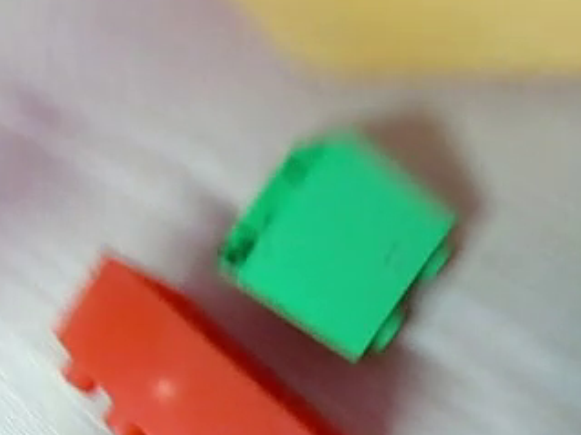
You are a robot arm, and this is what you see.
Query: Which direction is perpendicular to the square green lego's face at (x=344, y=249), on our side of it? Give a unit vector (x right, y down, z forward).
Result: (0.27, 0.03, -0.96)
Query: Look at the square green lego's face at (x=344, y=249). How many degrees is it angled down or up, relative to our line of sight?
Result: 5° down
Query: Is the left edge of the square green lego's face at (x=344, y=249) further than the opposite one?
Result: No
